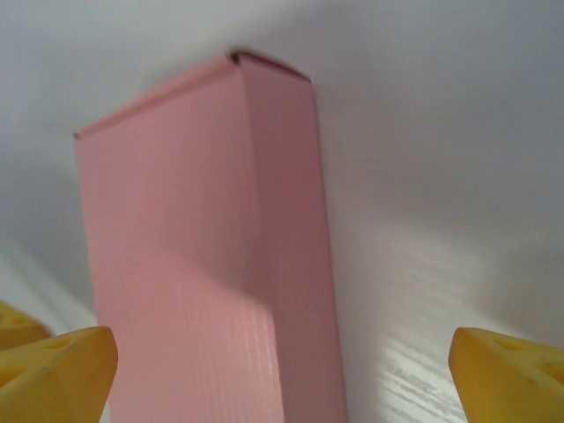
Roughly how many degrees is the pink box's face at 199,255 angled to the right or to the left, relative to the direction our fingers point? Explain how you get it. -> Normal (right, down, forward): x=-0.57, y=0.11, z=-0.81
Fingers: x=0.01, y=-0.44, z=0.90
Result: to the left by 36°
